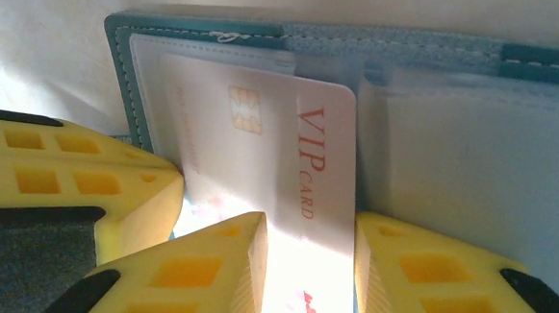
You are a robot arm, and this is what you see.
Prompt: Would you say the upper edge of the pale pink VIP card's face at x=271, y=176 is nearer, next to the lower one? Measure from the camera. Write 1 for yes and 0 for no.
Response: 1

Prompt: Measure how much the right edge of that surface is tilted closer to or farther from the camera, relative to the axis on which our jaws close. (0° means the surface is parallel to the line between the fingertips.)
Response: Closer by 29°.

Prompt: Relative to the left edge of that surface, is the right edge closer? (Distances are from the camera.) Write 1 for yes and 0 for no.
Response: 1

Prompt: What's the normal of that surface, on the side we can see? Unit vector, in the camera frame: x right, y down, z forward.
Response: x=-0.54, y=0.46, z=-0.70

